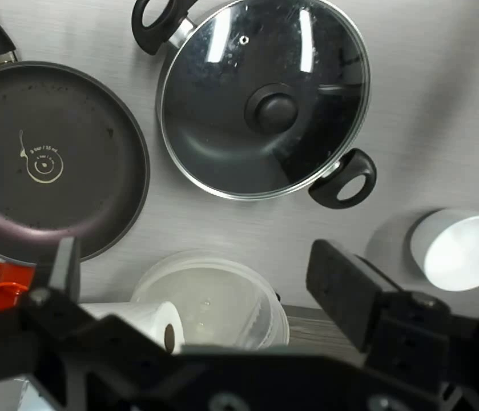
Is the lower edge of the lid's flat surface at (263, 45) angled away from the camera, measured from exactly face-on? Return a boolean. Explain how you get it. Normal (right, down, forward): (0.17, 0.48, -0.86)
Result: true
